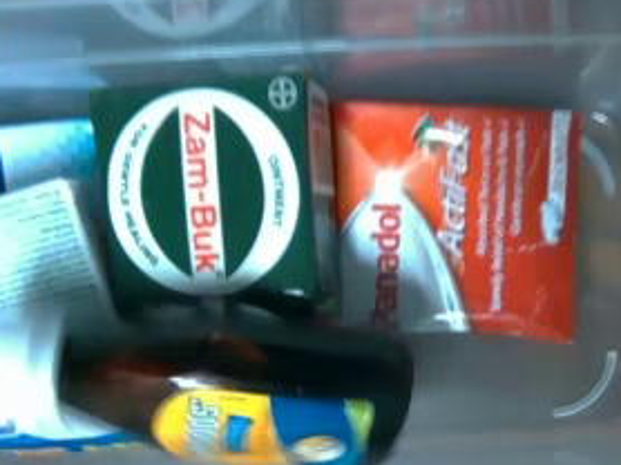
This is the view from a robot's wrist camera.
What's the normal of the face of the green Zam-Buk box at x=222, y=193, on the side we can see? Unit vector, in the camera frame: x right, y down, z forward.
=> x=-0.23, y=-0.09, z=-0.97
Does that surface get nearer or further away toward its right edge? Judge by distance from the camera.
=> Nearer.
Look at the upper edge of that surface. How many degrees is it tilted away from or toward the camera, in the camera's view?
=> 8 degrees away.
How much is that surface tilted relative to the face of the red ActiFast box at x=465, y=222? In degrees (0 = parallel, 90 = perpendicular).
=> 1 degree.
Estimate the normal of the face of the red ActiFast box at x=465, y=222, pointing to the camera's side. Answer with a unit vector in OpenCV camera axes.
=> x=-0.21, y=-0.10, z=-0.97
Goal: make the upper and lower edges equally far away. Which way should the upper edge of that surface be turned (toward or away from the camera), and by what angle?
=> Turn it 7 degrees toward the camera.
